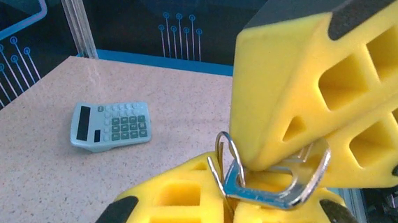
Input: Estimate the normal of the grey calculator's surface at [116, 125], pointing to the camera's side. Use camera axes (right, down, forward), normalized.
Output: [0.09, -0.74, -0.67]
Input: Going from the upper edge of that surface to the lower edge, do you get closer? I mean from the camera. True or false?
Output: true
